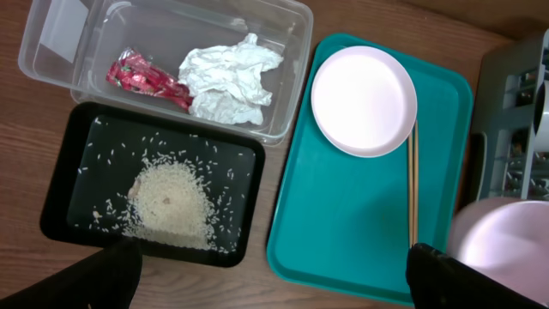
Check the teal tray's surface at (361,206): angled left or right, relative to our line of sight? Right
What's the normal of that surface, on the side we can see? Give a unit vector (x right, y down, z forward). (0.16, -0.07, -0.98)
